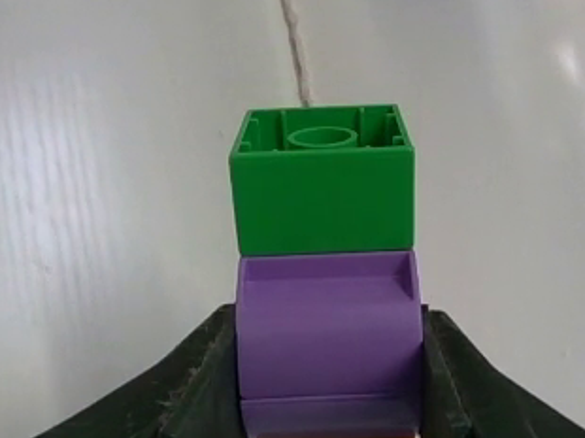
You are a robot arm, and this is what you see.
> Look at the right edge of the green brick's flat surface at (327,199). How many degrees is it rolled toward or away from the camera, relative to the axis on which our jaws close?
2° away
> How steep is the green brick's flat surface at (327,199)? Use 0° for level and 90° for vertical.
55°
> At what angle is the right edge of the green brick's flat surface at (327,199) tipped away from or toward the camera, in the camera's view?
1° toward
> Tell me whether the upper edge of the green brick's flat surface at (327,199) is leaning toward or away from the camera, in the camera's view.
Toward
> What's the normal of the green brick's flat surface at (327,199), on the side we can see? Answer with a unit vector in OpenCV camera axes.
x=-0.06, y=0.45, z=-0.89
